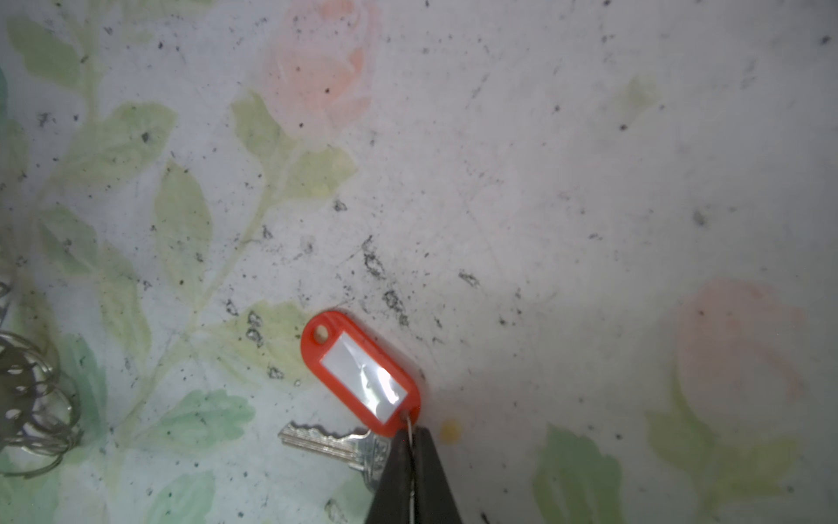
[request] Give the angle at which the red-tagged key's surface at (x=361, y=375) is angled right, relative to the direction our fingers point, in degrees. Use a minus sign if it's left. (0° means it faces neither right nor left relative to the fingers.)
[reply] -10
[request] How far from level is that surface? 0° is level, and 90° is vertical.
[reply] 1 degree.
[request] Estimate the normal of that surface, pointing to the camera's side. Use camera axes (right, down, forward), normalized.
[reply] (-0.11, -0.02, -0.99)
